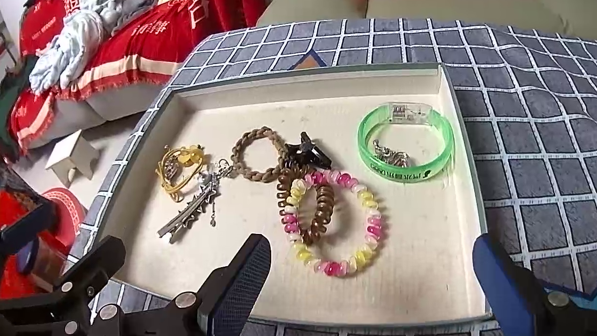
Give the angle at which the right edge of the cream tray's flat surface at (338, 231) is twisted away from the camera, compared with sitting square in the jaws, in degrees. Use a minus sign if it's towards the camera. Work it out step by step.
Normal (right, down, forward): (-0.26, -0.60, -0.76)
Line between the fingertips: (0.97, 0.01, -0.23)
Result: -4
